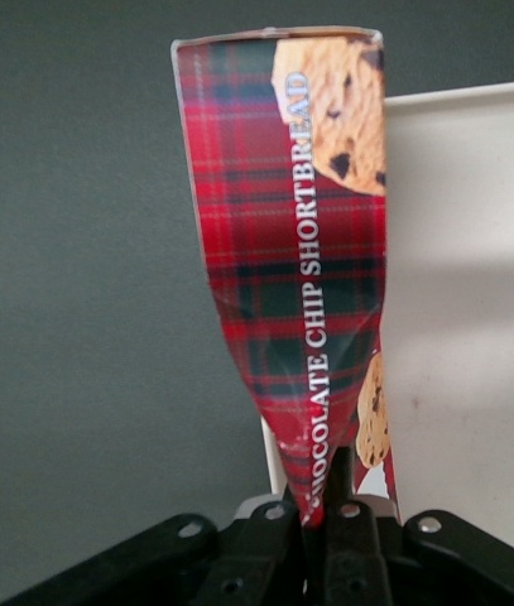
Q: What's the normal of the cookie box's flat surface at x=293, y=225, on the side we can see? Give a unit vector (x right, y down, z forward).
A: (-0.16, 0.24, -0.96)
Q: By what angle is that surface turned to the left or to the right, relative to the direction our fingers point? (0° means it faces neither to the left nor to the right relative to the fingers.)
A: To the right by 1 degree.
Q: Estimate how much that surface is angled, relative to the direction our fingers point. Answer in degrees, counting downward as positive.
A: 5
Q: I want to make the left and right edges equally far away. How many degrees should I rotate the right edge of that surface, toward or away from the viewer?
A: Turn it away from the viewer by 5 degrees.
